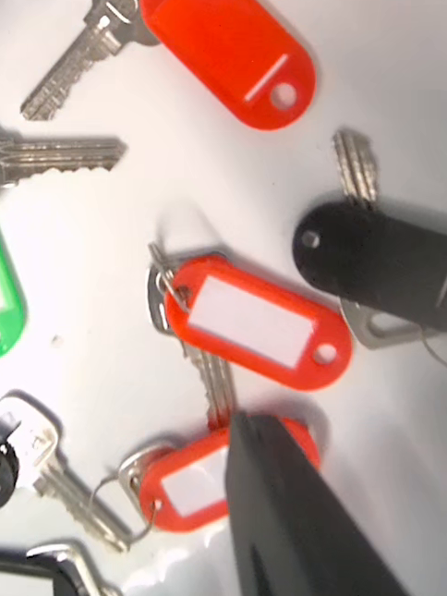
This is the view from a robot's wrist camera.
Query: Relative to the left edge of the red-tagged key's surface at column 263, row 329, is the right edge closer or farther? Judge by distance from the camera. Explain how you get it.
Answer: Normal (right, down, forward): (0.10, 0.40, -0.91)
Result: farther
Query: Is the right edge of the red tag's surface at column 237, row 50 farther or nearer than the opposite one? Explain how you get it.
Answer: Normal (right, down, forward): (0.13, 0.42, -0.90)
Result: farther
